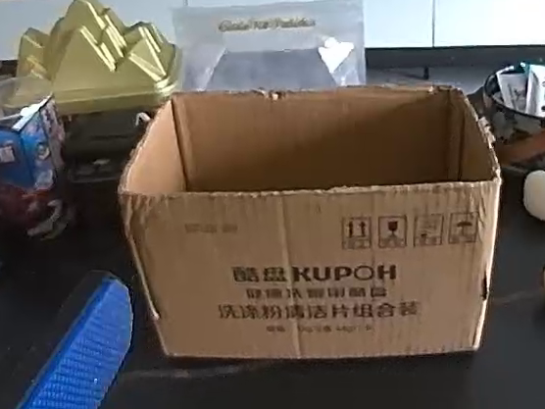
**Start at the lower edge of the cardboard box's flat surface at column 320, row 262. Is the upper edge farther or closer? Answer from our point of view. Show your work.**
Normal (right, down, forward): x=-0.09, y=0.58, z=-0.81
Result: Closer.

